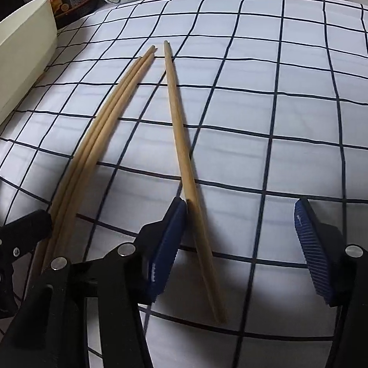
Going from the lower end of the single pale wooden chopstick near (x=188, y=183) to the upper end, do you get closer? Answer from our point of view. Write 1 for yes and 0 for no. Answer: 0
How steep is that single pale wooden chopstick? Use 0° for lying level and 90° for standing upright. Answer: 0°.
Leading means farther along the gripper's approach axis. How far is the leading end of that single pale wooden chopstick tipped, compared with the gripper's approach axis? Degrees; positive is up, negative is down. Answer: 42
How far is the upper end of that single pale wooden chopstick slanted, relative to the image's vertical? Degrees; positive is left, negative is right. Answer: 11
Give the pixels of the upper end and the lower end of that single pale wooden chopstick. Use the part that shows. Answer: (x=167, y=40) and (x=223, y=323)
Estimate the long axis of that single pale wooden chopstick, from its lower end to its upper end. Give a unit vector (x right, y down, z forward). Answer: (-0.16, -0.88, 0.46)
